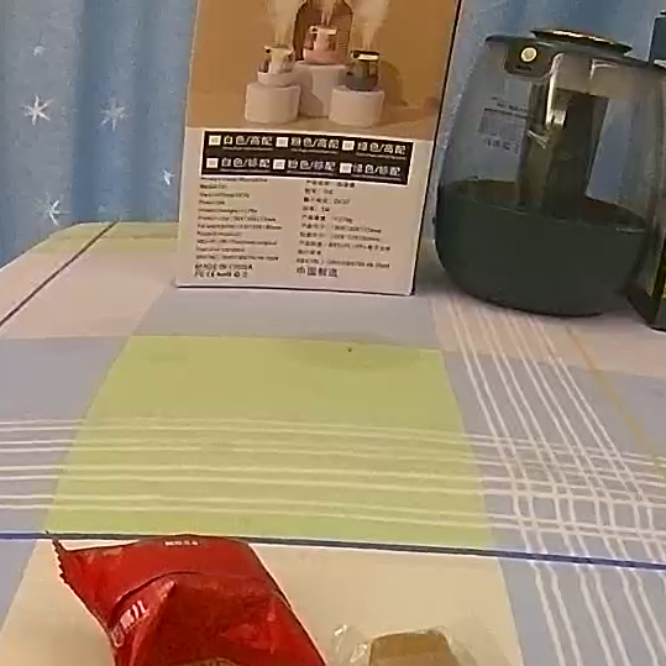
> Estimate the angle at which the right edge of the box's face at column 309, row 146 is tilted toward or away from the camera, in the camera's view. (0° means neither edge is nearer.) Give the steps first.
Normal (right, down, forward): [0.04, 0.30, -0.95]
Result: 1 deg away
